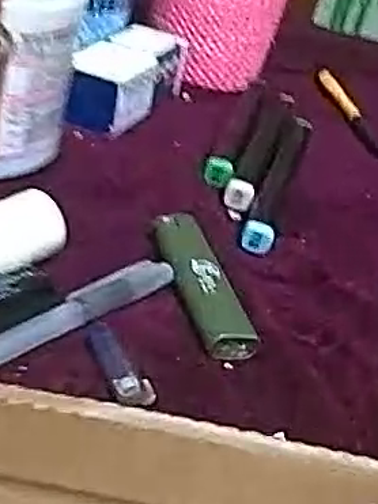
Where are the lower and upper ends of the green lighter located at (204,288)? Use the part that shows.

(241,363) and (166,213)

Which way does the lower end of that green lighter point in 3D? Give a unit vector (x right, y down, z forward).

(0.30, 0.61, -0.73)

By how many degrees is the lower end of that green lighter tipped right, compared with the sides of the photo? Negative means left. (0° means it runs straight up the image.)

26

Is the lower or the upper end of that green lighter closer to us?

Lower.

